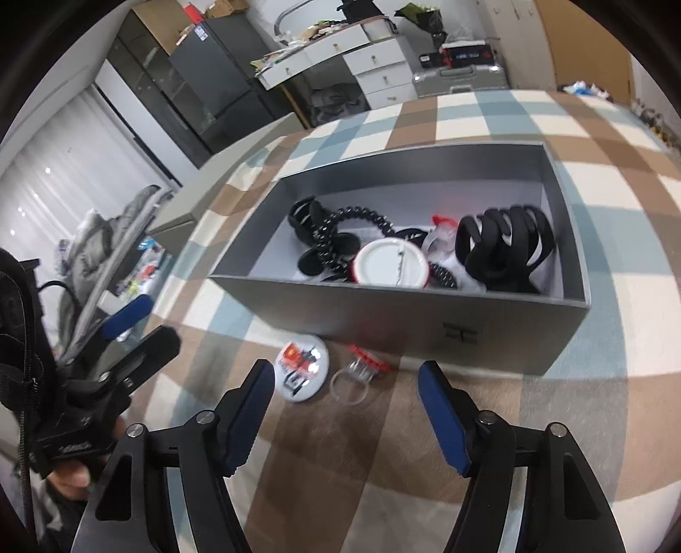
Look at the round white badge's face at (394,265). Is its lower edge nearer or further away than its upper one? Nearer
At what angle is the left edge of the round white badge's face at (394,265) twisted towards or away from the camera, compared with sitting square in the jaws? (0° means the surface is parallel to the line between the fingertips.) Away from the camera by 8 deg
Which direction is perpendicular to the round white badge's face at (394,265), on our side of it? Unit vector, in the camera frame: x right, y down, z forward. [-0.15, -0.54, -0.83]
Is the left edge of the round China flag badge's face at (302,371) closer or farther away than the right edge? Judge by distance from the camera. Farther away
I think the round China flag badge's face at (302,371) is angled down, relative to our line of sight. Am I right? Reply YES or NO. NO
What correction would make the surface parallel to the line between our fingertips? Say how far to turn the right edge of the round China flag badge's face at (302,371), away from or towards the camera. Turn it away from the camera by 31 deg
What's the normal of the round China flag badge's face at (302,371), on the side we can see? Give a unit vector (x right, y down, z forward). [-0.52, -0.51, -0.68]
